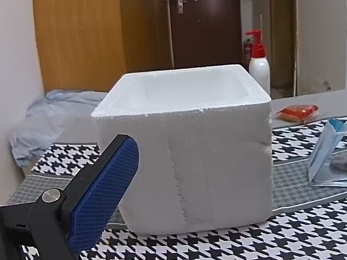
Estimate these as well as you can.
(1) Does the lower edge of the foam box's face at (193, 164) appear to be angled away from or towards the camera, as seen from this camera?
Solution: Away.
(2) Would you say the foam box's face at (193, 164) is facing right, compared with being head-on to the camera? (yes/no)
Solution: Yes.
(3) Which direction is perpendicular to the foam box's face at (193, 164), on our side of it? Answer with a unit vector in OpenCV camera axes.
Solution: [0.08, 0.40, -0.91]
